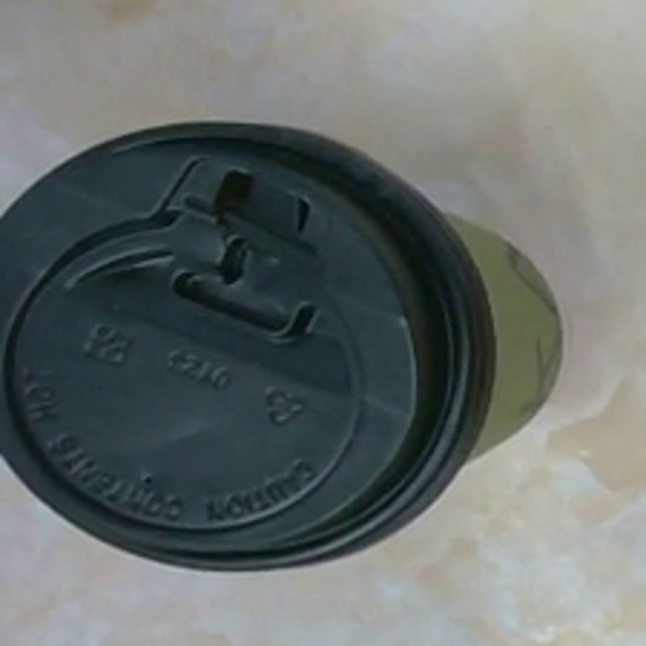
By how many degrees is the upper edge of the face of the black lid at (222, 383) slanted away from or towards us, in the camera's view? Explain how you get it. Normal (right, down, forward): [-0.42, 0.00, -0.91]
Result: 3° towards
